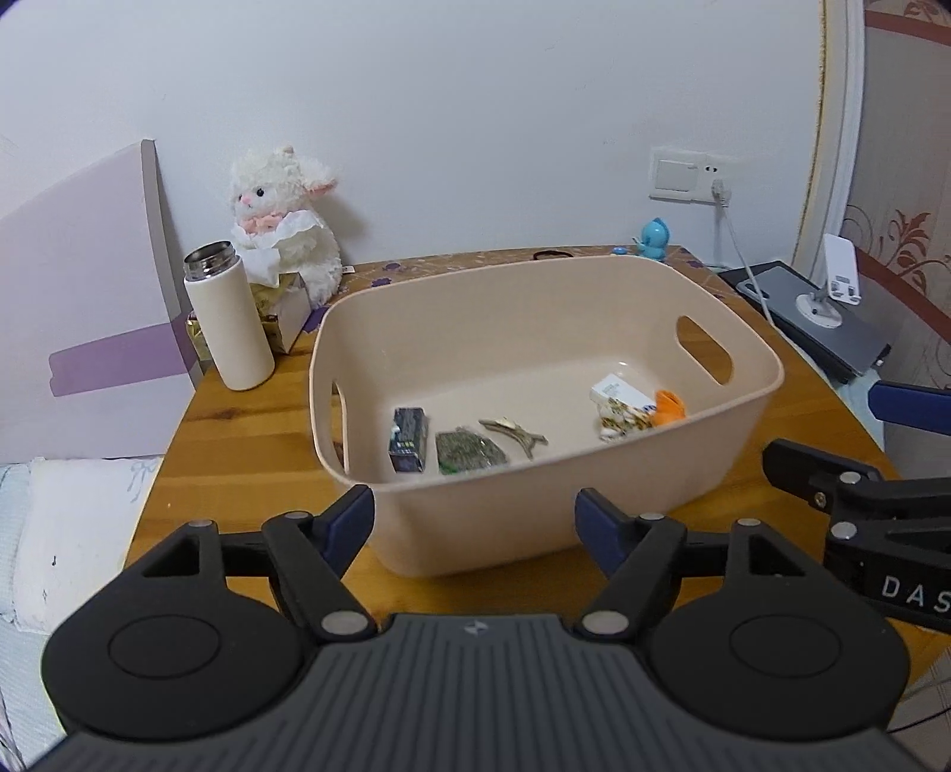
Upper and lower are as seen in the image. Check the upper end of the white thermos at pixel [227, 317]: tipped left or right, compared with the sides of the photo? left
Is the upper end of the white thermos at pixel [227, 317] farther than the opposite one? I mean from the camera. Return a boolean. false
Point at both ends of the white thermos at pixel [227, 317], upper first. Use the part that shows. [205, 245] and [254, 387]
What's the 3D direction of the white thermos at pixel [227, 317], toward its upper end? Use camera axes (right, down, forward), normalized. x=-0.03, y=-0.78, z=-0.63
